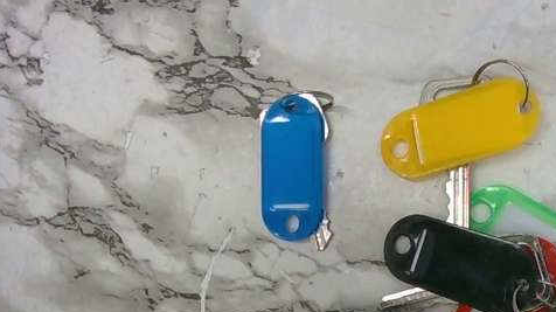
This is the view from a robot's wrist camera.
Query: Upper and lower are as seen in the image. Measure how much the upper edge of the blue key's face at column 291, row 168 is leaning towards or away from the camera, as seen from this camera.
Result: Away by 8 deg
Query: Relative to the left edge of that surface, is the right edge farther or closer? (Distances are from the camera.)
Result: Closer
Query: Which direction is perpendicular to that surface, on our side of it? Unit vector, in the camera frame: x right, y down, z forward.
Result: (-0.45, -0.15, -0.88)
